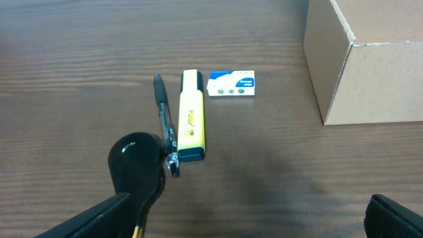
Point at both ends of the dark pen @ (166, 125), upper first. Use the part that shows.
(157, 73) and (176, 177)
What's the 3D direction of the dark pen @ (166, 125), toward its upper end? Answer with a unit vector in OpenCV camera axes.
(-0.24, -0.72, 0.65)
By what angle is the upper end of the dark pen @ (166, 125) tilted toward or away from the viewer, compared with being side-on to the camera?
away by 43 deg
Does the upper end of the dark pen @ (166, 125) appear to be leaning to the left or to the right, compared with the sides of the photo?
left
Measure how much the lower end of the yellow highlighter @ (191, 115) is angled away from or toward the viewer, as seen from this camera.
toward by 40 deg
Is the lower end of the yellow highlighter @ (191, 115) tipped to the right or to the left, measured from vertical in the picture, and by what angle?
left by 1 deg
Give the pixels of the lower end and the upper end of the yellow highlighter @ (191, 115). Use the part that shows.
(191, 161) and (192, 69)
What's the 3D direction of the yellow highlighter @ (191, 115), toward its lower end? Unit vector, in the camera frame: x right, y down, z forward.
(0.04, 0.79, -0.61)
